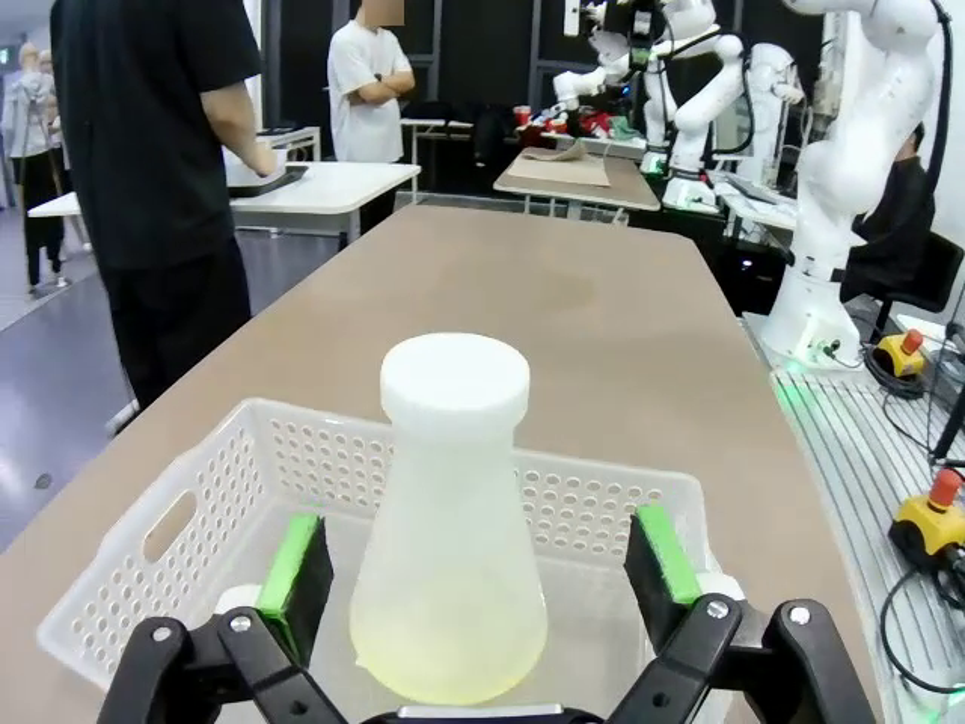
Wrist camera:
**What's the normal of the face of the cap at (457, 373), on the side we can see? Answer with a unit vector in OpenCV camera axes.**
[0.06, -0.87, -0.49]

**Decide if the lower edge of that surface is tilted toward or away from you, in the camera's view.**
Toward

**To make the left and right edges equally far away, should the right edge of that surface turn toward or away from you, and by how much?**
Turn it toward me by 4 deg

